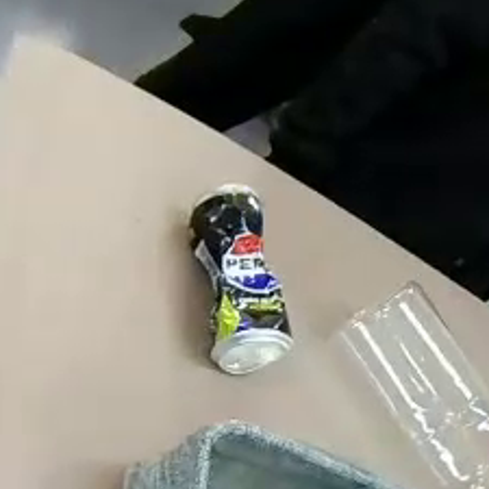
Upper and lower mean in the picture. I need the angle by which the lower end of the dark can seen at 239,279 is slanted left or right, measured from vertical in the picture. right by 15°
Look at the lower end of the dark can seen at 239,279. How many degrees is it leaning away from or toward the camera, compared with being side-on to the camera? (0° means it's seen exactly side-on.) toward by 30°
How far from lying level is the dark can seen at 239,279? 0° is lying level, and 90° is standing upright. 2°
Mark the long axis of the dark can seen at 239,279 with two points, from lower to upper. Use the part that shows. 265,369 and 215,188
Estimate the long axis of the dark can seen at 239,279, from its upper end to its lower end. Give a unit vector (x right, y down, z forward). (0.24, 0.82, -0.52)
